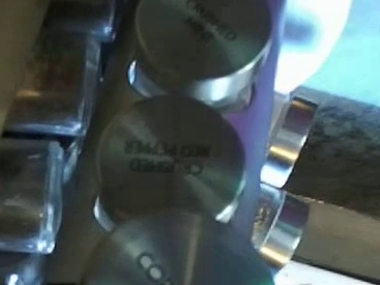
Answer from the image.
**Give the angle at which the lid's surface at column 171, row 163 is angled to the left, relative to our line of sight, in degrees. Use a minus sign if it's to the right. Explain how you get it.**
Normal (right, down, forward): [0.10, -0.41, -0.91]
Result: -5

